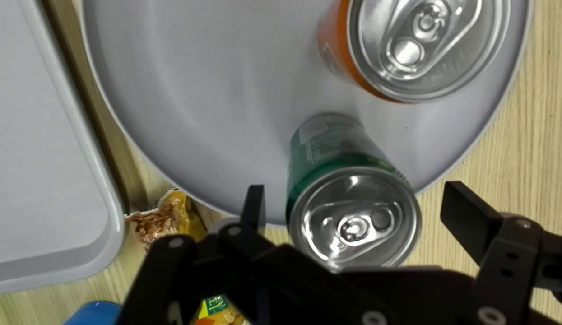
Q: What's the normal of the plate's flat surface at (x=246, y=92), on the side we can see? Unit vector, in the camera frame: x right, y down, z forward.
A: (-0.06, 0.31, -0.95)
